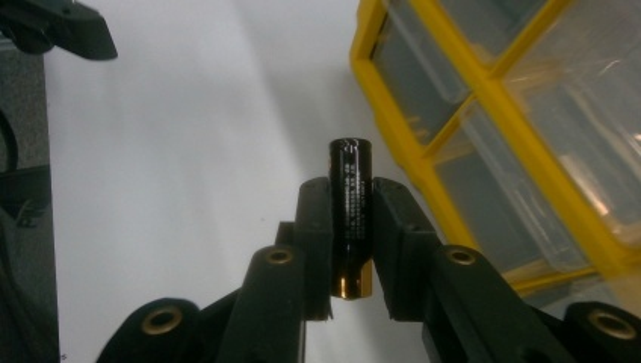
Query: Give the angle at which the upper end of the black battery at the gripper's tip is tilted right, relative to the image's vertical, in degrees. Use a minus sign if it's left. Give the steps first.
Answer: Ends: upper (351, 138); lower (352, 298)
Result: 0
